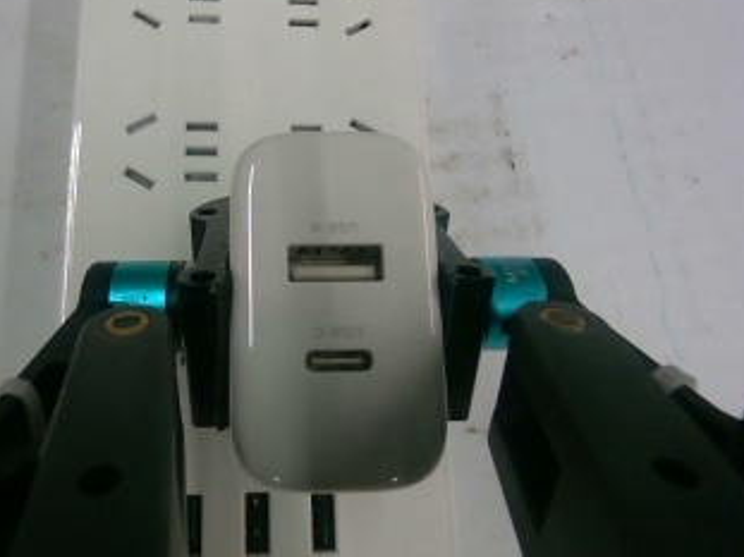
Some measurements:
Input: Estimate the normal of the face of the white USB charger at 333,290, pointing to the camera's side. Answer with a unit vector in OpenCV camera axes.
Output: (0.17, -0.17, -0.97)
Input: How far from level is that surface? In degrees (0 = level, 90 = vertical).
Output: 5 degrees
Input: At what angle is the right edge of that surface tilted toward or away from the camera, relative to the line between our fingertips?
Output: 1 degree toward
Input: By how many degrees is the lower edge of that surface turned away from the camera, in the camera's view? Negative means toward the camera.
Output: -9
